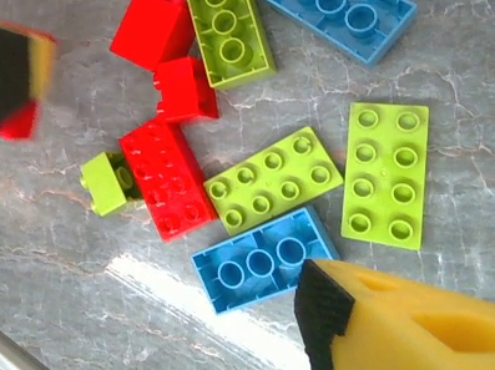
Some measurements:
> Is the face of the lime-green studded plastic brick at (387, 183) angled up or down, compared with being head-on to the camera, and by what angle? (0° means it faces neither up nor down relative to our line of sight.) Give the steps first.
Normal (right, down, forward): x=-0.26, y=0.02, z=-0.96
Result: 1 degree down.
